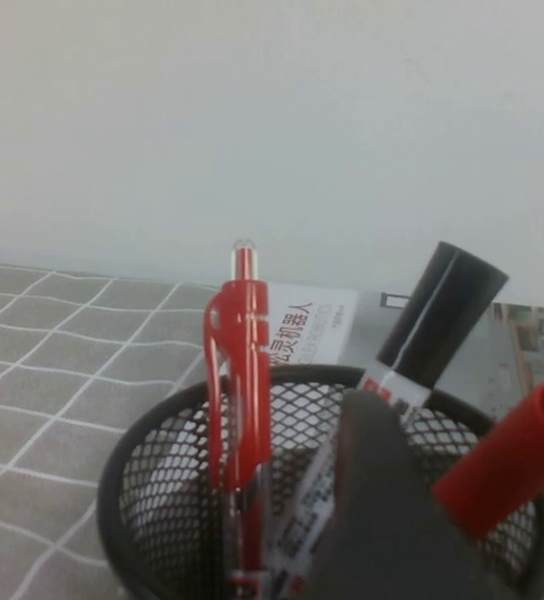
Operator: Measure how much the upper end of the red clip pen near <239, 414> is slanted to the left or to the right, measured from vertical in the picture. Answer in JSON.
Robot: {"direction": "left", "degrees": 2}
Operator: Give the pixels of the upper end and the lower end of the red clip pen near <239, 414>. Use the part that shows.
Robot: <234, 243> and <245, 599>
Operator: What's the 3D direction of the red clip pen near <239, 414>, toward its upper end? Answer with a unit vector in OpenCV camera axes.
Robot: (-0.04, -0.98, 0.19)
